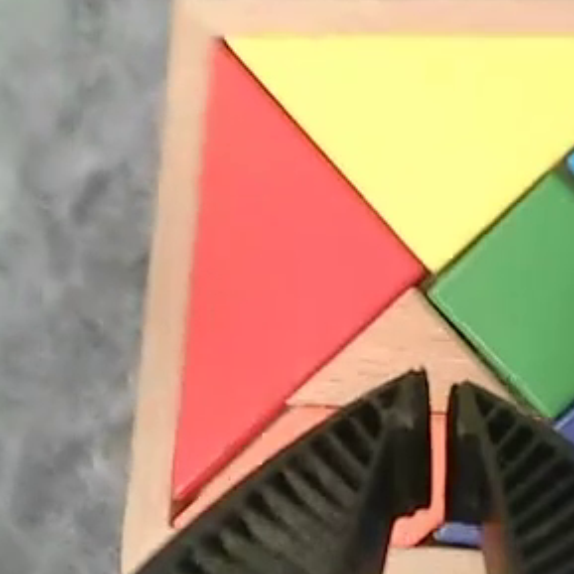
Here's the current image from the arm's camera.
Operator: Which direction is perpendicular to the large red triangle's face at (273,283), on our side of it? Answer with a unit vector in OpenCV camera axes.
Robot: [-0.40, -0.07, -0.91]
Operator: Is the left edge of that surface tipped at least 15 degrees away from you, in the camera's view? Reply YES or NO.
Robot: YES
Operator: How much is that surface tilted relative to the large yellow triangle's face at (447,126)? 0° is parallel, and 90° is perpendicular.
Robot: 1 degree
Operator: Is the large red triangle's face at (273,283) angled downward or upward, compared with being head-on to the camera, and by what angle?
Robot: up by 5 degrees
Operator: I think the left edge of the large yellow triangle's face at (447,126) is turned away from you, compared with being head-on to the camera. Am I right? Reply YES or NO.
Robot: YES
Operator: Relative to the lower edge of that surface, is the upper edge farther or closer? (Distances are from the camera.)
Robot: farther
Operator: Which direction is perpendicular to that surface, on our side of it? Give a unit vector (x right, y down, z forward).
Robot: [-0.40, -0.10, -0.91]
